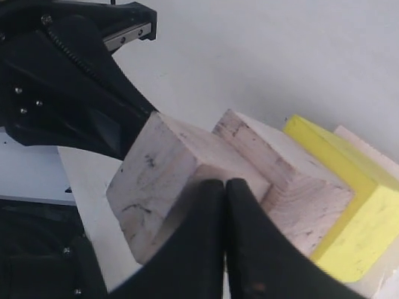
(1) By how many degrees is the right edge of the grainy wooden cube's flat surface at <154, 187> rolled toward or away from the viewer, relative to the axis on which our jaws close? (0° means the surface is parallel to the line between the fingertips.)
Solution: toward by 44°
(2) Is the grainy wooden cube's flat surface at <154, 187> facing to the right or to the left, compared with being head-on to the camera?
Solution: left
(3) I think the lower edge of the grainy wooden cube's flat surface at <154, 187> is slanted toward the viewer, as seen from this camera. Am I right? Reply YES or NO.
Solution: YES
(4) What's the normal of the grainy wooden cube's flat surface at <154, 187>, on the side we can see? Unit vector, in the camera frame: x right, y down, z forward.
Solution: x=-0.72, y=-0.16, z=-0.68
